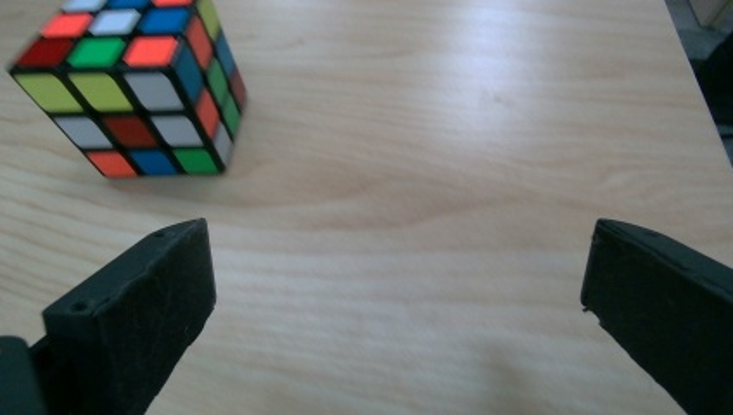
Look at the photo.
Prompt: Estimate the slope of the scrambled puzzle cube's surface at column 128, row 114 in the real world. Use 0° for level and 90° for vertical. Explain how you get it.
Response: Normal (right, down, forward): [0.03, 0.84, -0.54]
Up: [-0.04, -0.57, -0.82]
Result: 88 degrees

